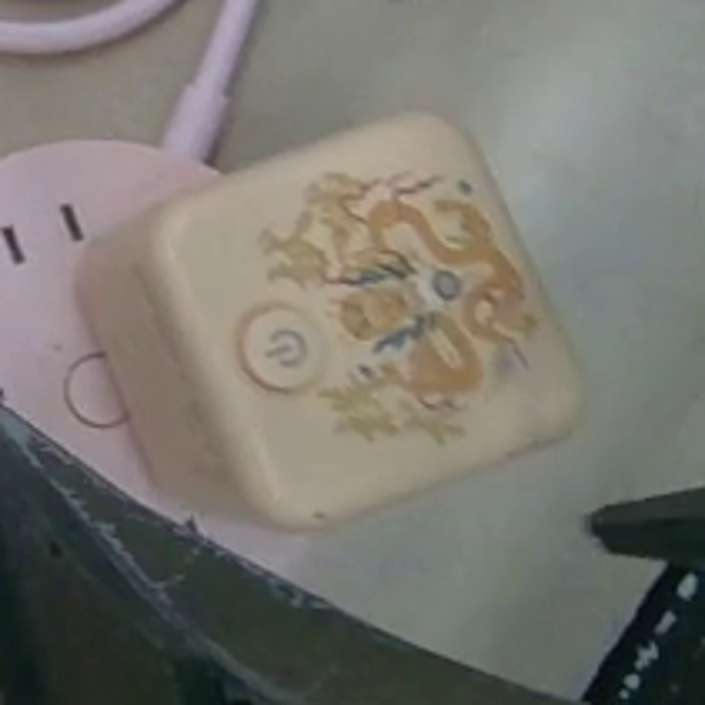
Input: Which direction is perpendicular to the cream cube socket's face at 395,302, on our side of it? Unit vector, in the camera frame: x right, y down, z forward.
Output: x=0.39, y=-0.04, z=-0.92
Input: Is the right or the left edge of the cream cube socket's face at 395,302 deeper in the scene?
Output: the right edge
